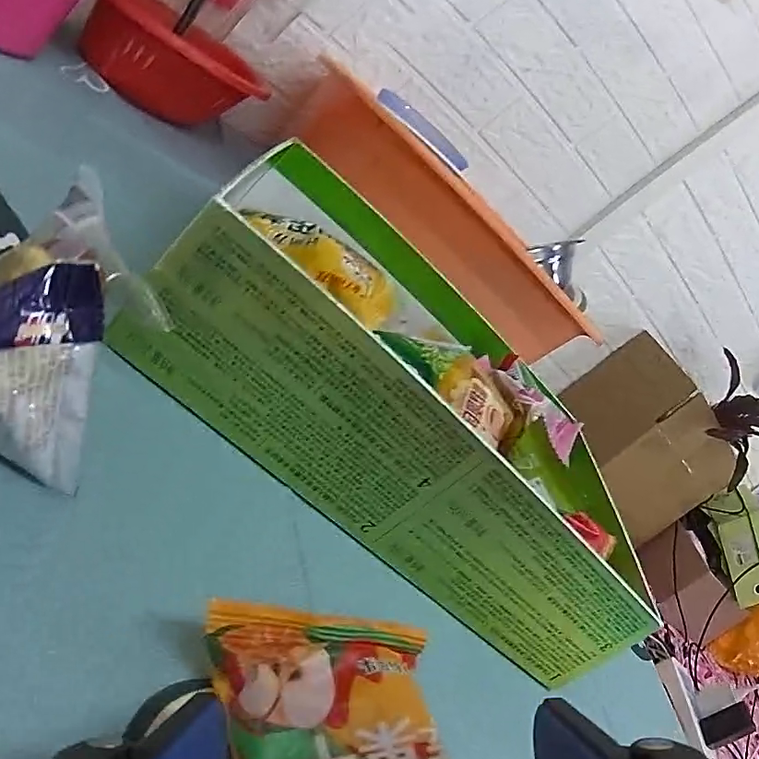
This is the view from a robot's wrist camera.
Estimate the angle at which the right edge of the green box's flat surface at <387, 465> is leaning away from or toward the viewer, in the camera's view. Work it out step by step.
Normal (right, down, forward): x=-0.03, y=0.45, z=-0.89
Result: Toward by 1 degree.
